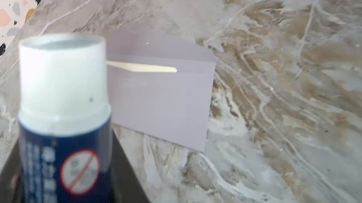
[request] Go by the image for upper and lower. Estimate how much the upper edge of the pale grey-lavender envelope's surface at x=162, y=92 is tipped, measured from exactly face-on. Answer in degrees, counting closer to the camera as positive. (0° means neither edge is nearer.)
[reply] -28
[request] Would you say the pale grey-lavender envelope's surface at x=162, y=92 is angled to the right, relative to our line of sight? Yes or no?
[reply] No
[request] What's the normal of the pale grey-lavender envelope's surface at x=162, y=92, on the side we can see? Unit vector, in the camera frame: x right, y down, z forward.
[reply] (-0.23, -0.43, -0.88)
